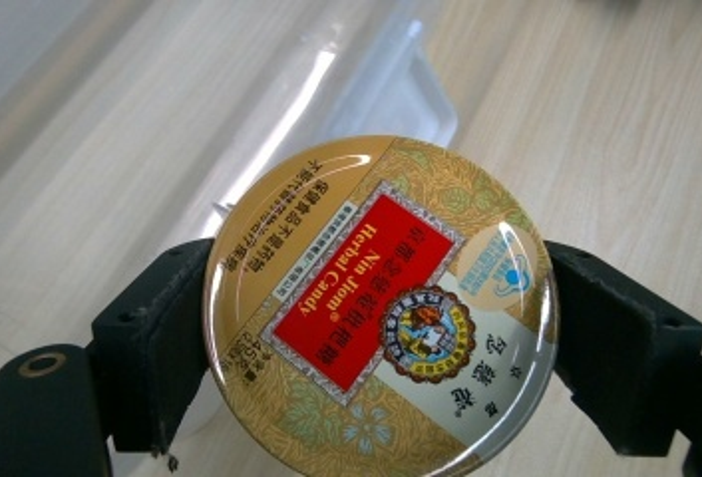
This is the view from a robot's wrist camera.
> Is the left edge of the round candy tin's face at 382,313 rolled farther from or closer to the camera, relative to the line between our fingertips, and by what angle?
farther from the camera by 1°
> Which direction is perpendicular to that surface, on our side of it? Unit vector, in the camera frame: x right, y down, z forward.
[0.03, -0.20, -0.98]
